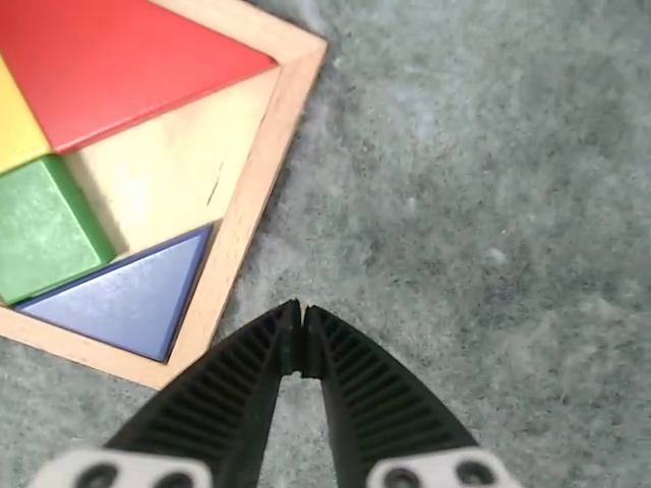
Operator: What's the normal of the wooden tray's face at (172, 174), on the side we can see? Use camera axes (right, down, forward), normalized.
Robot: x=0.03, y=0.23, z=-0.97
